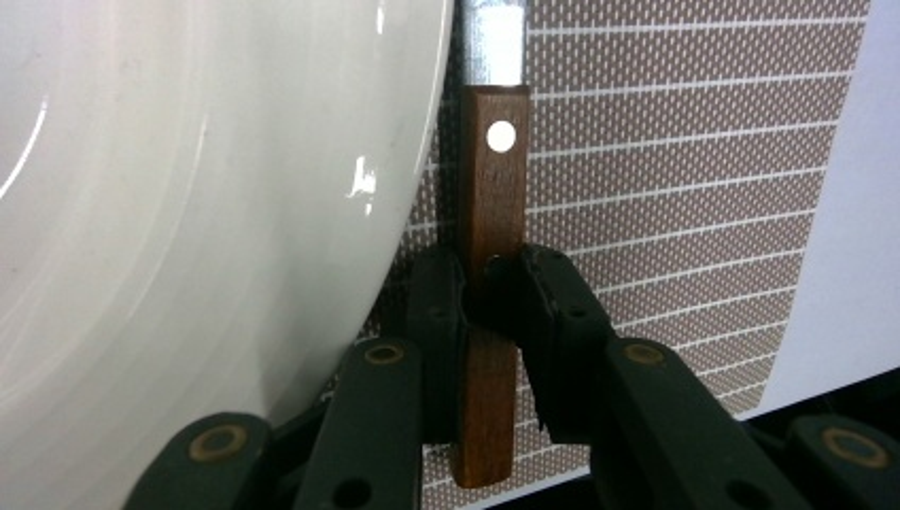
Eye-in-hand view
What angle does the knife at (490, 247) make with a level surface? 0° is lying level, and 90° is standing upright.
4°

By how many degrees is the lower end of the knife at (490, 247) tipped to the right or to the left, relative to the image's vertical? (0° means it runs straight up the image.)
to the left by 2°

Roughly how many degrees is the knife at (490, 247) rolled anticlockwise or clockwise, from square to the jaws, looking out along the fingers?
0°

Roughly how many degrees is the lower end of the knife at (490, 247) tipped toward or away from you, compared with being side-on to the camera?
away from me by 20°

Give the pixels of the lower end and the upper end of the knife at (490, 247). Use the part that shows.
(481, 488) and (497, 0)

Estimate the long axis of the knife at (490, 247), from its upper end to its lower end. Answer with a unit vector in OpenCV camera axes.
x=-0.01, y=0.96, z=0.29

